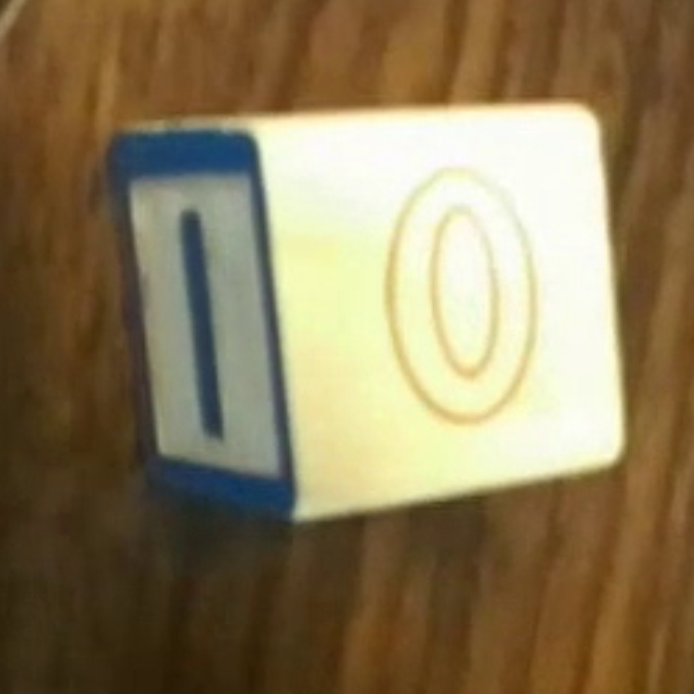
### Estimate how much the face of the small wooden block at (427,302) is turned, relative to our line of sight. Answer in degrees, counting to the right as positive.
29

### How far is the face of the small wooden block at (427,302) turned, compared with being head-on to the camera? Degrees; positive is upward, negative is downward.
-1

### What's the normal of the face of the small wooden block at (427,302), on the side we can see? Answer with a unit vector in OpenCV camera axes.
[0.45, 0.04, -0.89]

